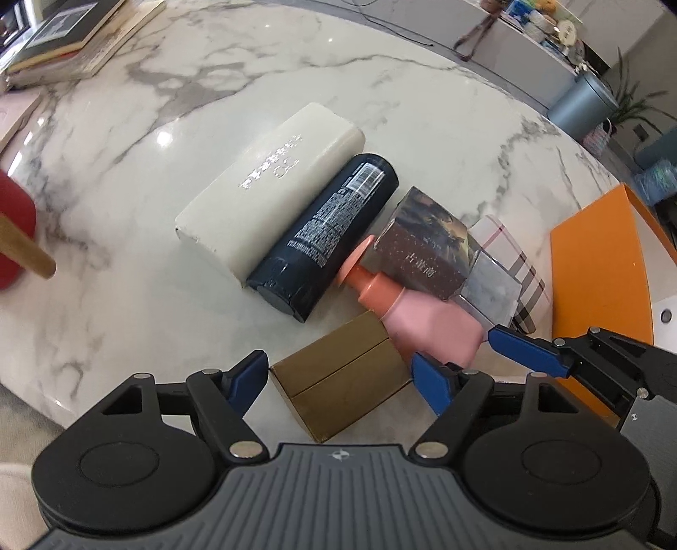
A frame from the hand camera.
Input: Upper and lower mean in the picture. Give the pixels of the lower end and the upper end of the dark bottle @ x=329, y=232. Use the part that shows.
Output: x=273, y=306 and x=386, y=160
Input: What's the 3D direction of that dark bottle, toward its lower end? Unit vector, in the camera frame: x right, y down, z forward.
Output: [-0.52, 0.75, -0.40]
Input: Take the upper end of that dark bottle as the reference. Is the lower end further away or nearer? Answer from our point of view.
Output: nearer
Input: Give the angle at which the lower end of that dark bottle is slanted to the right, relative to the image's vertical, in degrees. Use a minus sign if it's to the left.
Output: -38
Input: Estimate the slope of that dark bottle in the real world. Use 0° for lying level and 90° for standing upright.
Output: 1 deg
